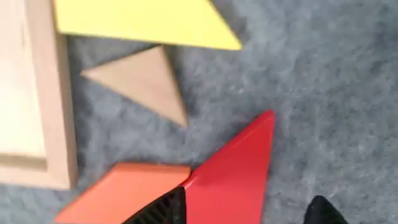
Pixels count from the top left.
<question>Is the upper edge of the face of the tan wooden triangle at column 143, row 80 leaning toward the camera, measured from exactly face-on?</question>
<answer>Yes</answer>
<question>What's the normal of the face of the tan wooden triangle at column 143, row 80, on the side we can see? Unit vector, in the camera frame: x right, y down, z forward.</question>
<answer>[-0.05, 0.28, -0.96]</answer>
